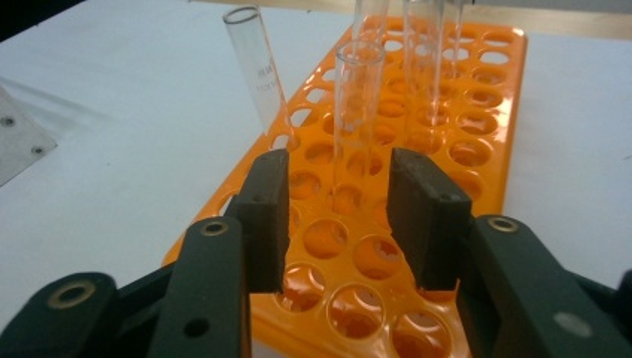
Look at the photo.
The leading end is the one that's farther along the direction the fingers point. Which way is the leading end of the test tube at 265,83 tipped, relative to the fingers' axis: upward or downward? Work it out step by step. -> Ends: lower 285,150; upper 242,6
Axis, upper to lower (right, down, forward): [0.11, 0.56, 0.82]
Fingers: [-0.01, -0.31, 0.95]
Result: down
